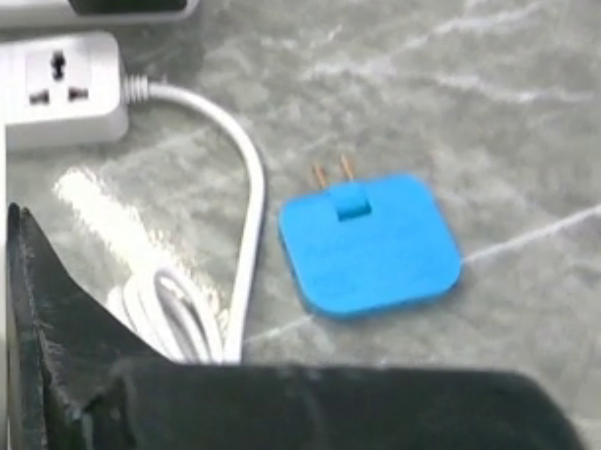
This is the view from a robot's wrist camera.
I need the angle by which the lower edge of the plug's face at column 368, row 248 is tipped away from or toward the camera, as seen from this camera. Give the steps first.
Normal (right, down, forward): (0.06, -0.36, -0.93)
Result: toward the camera by 20 deg

